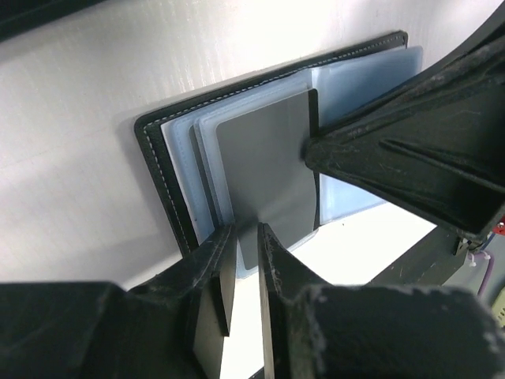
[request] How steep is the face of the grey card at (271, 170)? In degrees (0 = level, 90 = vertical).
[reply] 1 deg
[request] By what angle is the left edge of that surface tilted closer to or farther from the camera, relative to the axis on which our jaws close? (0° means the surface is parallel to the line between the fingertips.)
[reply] Closer by 33 deg
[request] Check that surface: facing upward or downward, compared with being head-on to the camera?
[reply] Down
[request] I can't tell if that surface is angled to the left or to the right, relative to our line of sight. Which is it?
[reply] Right
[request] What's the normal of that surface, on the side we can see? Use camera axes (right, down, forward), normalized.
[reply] [0.52, 0.42, -0.74]
